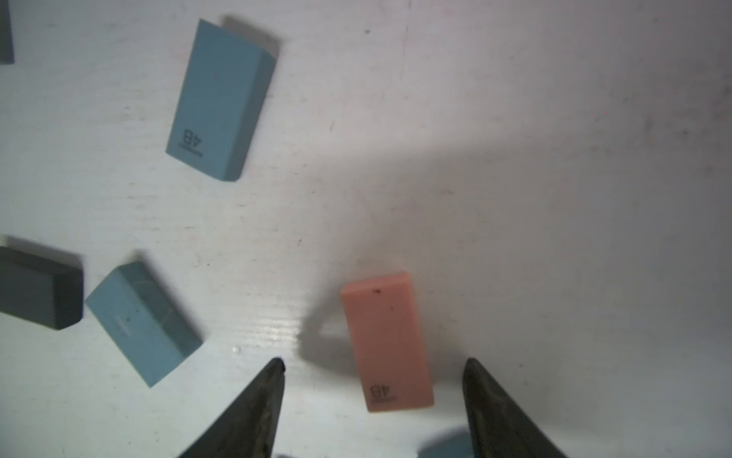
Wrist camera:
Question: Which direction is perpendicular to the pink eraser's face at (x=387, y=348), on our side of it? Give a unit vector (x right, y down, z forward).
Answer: x=-0.16, y=0.14, z=-0.98

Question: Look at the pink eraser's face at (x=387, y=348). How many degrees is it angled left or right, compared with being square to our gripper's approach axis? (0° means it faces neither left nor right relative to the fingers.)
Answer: 9° left

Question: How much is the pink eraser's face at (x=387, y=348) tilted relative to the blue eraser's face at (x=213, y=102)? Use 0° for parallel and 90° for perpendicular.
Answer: 4°

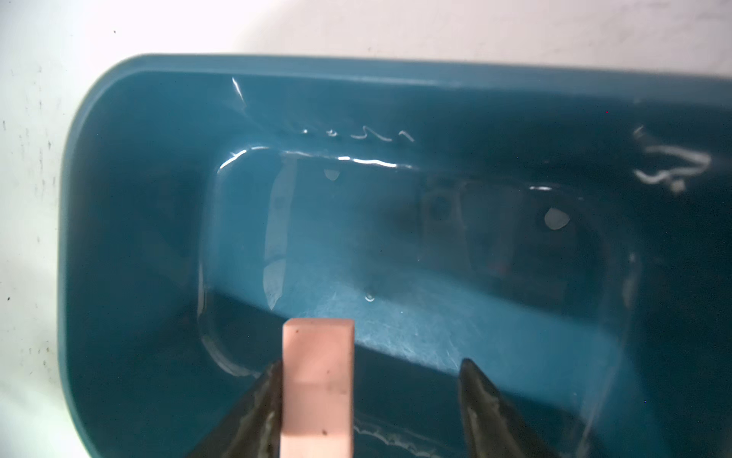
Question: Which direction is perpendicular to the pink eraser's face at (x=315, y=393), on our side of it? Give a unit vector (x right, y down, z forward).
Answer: x=-0.08, y=-0.15, z=-0.98

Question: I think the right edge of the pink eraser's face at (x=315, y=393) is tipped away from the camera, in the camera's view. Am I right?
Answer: no

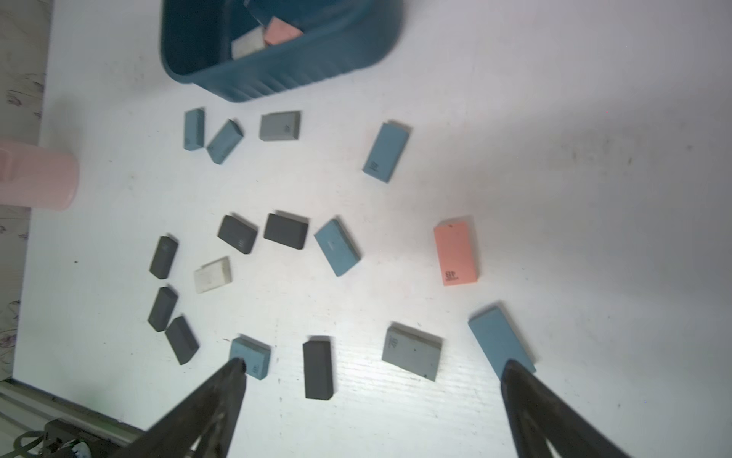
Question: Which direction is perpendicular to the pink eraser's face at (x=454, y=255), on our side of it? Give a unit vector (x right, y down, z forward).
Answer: x=-0.37, y=-0.08, z=-0.92

